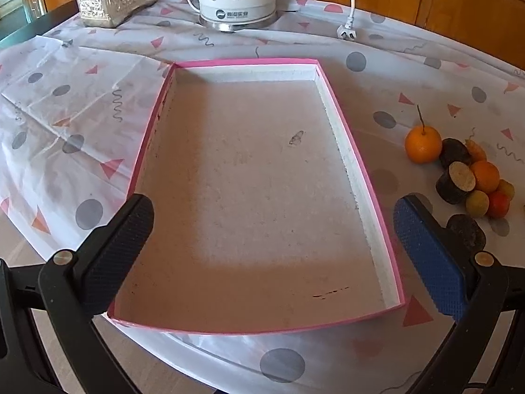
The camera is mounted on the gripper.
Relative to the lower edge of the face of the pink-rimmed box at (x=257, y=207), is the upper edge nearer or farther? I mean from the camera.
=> farther
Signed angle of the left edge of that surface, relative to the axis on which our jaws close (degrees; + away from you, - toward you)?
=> -2
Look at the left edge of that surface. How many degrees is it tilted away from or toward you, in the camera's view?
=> 0 degrees
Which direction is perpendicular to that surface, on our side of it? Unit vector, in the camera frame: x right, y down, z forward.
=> (0.02, -0.55, -0.84)
